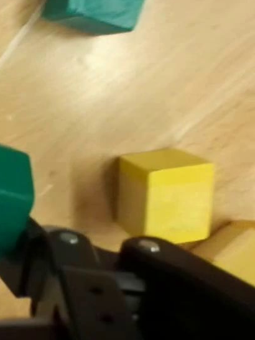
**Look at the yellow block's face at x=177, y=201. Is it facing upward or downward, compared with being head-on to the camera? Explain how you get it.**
Normal (right, down, forward): x=0.55, y=0.21, z=-0.81
Result: Downward

